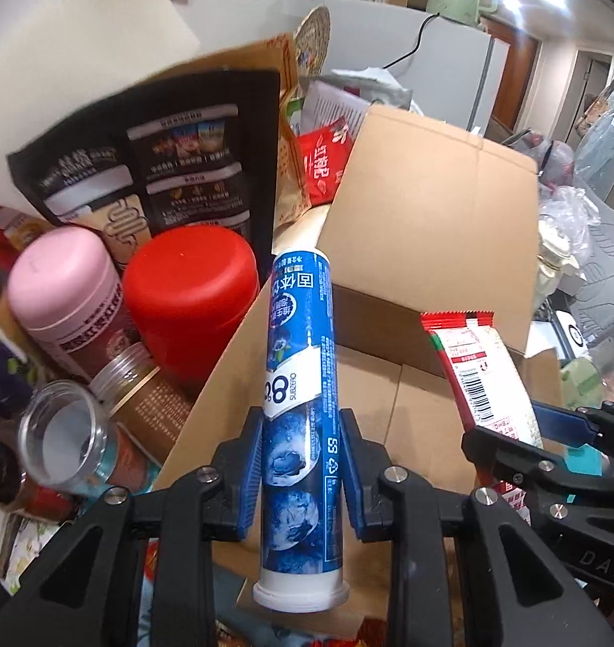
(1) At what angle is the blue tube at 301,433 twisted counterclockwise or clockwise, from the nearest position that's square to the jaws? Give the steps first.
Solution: Ends: upper 304,249; lower 297,612
Axis, lower to upper (right, down, forward): [0.01, -0.86, 0.50]
Fingers: [-0.04, -0.22, 0.97]
Result: Clockwise by 2 deg
